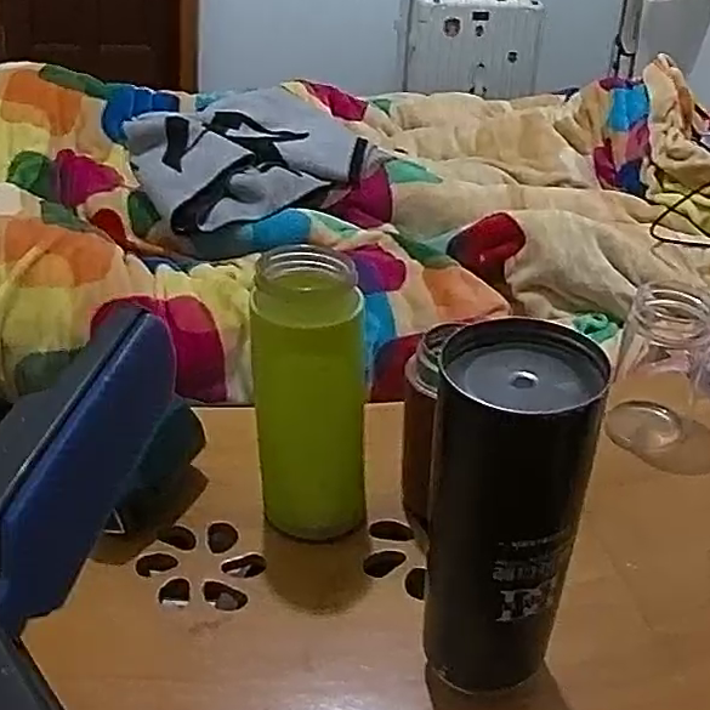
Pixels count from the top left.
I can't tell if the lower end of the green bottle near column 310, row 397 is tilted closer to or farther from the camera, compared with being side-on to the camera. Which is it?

farther

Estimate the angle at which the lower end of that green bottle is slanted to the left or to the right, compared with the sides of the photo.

right by 2 deg

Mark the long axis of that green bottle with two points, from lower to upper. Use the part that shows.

column 318, row 543 and column 307, row 250

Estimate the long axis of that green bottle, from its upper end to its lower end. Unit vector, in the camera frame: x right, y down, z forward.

x=-0.01, y=0.86, z=0.52

